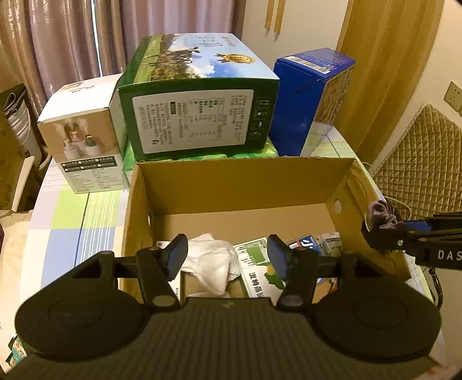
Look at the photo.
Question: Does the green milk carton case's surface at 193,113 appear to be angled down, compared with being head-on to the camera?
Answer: yep

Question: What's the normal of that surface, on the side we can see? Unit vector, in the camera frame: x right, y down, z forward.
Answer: [0.22, 0.77, -0.60]

